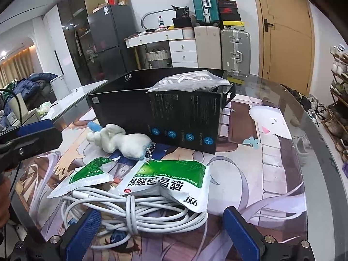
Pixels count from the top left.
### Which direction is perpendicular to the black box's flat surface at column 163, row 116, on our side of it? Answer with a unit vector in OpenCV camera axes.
x=-0.34, y=0.55, z=-0.77

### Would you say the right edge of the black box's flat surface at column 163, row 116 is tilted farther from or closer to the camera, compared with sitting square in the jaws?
closer

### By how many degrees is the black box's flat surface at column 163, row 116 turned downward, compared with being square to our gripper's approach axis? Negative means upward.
36

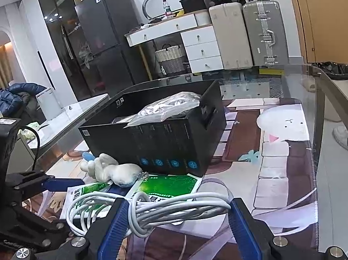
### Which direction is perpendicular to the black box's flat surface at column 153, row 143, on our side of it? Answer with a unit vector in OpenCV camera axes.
x=-0.39, y=0.51, z=-0.77

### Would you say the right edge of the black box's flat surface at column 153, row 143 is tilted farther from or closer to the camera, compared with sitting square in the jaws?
closer

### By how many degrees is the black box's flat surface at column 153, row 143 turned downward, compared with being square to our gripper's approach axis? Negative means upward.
25

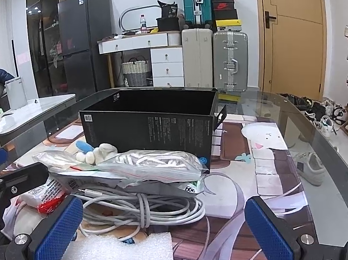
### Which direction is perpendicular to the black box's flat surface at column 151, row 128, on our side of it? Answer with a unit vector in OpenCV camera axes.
x=-0.24, y=0.39, z=-0.89

